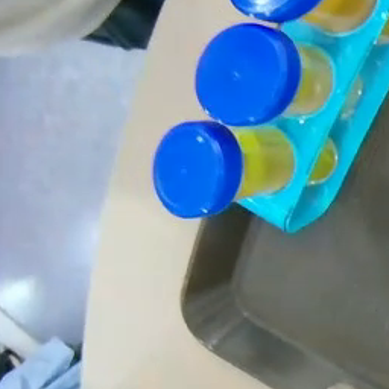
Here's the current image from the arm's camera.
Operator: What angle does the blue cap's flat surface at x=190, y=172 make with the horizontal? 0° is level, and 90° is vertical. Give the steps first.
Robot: Normal (right, down, forward): x=-0.56, y=0.18, z=-0.81
Up: x=-0.55, y=0.25, z=-0.80
Result: 4 degrees
